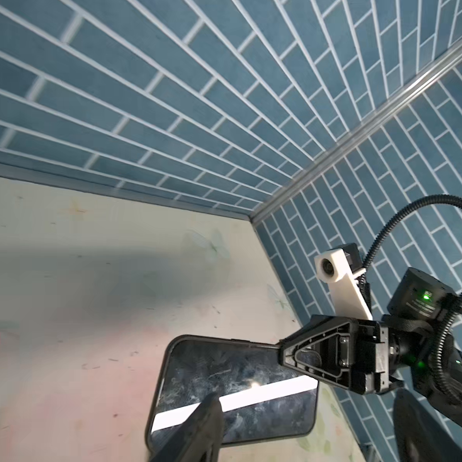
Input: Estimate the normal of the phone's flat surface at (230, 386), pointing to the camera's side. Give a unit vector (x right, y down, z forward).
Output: [0.33, -0.11, -0.94]
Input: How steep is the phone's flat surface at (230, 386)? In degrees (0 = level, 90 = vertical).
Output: 41 degrees
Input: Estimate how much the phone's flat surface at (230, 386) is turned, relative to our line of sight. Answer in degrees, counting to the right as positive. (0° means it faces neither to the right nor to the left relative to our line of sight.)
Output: 22
